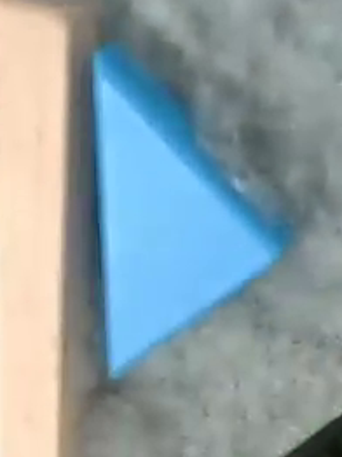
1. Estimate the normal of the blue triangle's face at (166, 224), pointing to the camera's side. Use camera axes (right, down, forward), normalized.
x=-0.36, y=0.34, z=-0.87
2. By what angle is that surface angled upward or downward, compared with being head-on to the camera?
Down by 21°.
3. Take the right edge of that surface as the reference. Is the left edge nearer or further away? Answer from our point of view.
Further away.
